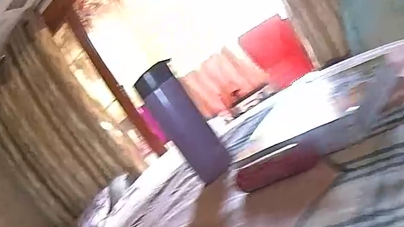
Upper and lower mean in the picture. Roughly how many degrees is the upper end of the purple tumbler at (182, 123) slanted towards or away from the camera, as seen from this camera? towards by 4 degrees
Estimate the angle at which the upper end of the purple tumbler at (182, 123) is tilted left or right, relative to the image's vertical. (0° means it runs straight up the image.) left by 36 degrees
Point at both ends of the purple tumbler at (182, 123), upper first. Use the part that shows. (146, 71) and (221, 175)
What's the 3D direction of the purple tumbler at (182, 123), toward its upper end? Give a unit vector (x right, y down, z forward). [-0.60, -0.79, -0.07]
